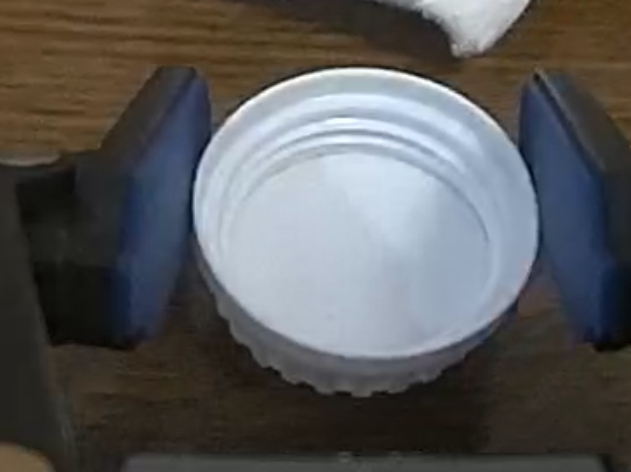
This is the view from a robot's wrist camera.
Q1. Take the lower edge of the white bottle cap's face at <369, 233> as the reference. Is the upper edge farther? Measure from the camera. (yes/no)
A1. yes

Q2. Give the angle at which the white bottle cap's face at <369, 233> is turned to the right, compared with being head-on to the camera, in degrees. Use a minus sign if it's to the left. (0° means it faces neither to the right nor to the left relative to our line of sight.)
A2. 4

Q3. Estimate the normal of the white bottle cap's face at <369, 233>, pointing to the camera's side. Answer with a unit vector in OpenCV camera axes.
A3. [0.03, -0.37, -0.93]

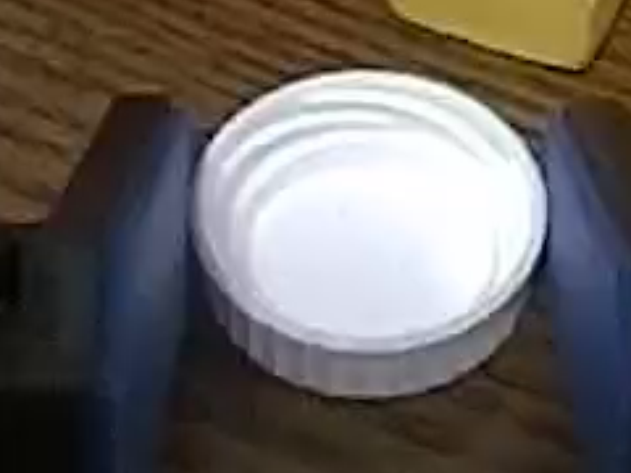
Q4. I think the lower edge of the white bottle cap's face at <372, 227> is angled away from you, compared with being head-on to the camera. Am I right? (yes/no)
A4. no

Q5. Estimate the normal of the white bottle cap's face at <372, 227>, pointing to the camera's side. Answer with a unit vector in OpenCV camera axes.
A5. [0.02, -0.58, -0.81]

